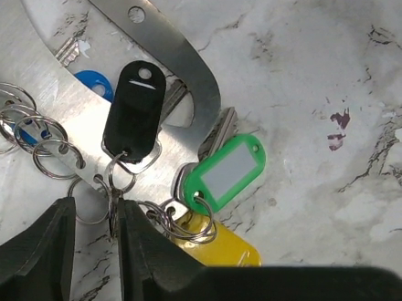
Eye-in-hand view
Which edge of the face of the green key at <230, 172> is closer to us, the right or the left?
Left
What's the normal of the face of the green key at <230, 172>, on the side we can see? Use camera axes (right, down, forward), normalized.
x=0.53, y=-0.11, z=-0.84
